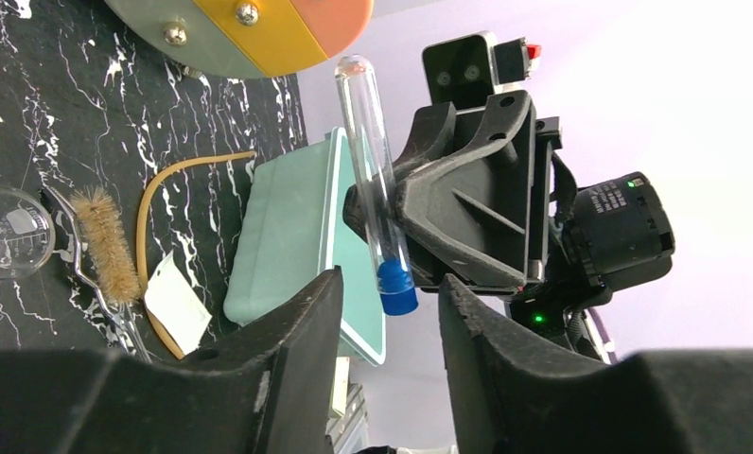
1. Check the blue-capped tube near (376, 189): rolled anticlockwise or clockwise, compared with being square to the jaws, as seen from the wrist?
Anticlockwise
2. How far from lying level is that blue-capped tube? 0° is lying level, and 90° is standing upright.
3°
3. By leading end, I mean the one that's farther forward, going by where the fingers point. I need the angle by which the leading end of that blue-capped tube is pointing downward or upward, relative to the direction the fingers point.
57° upward
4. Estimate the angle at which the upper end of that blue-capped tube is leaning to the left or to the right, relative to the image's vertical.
11° to the left
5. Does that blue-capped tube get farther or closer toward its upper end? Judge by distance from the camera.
Closer
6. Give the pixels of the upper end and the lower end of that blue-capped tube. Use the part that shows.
(349, 55) and (401, 315)
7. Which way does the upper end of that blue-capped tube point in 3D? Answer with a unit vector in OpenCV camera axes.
(-0.19, -0.94, -0.27)
